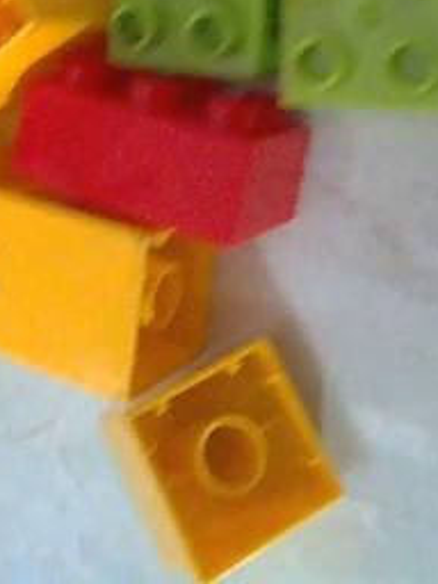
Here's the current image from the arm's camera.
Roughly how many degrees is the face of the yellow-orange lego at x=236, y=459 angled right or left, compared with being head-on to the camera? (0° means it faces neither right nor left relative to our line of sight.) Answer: Right by 13°.
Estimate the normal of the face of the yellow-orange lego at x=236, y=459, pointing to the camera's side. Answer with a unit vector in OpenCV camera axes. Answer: [0.21, -0.21, -0.95]
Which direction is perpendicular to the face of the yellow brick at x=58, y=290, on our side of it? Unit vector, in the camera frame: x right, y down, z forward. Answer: [-0.43, 0.24, -0.87]
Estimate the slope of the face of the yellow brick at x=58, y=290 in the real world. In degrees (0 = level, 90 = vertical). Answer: 1°.
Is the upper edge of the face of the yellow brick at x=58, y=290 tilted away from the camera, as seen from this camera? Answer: No.
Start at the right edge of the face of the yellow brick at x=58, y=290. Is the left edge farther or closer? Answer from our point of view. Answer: Farther.
